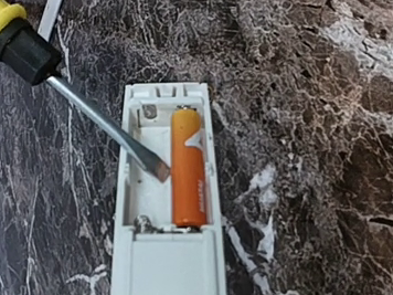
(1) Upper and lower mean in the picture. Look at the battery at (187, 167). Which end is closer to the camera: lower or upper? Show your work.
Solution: Ends: upper (184, 108); lower (190, 227)
Axis, lower to upper (right, down, forward): [-0.06, -0.79, 0.61]
Result: The lower end
